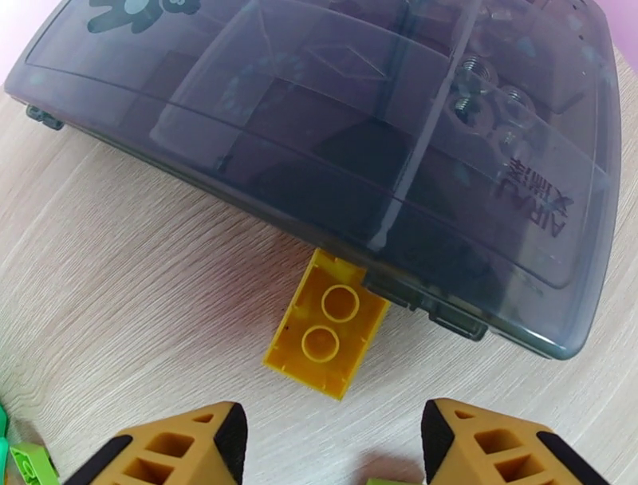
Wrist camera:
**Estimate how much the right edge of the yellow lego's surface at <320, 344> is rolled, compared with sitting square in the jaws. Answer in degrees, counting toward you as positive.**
1

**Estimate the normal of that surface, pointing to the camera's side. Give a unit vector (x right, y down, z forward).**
x=-0.06, y=-0.13, z=-0.99

